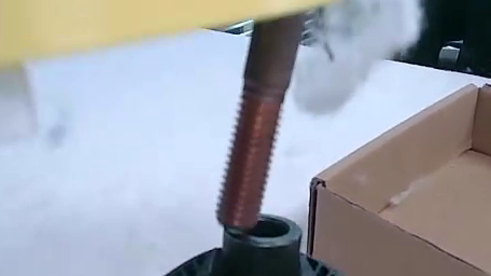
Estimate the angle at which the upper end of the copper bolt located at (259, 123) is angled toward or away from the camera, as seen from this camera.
5 deg toward

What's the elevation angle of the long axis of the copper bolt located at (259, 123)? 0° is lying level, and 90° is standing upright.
66 deg

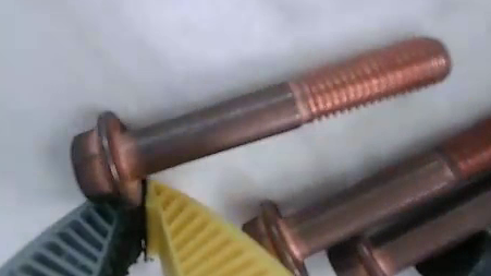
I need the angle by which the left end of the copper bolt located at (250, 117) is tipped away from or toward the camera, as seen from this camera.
5 deg toward

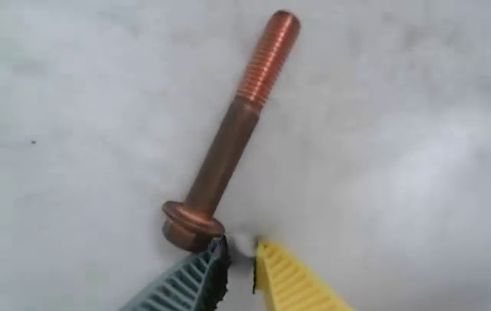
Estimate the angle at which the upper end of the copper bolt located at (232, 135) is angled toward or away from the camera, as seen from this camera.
0 deg

